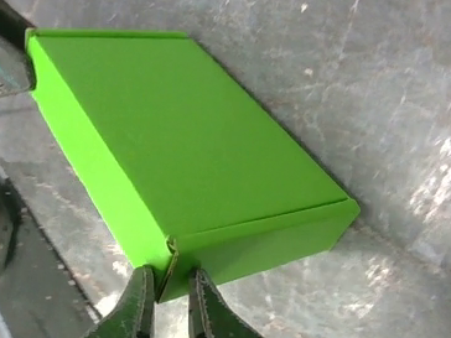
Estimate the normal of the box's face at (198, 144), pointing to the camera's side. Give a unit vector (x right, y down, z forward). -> x=0.32, y=-0.76, z=-0.57
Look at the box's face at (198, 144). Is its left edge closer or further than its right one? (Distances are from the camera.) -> closer
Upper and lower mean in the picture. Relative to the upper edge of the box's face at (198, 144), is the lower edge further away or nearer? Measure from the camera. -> nearer
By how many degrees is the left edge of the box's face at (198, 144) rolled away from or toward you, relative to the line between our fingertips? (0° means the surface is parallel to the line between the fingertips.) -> 15° toward me
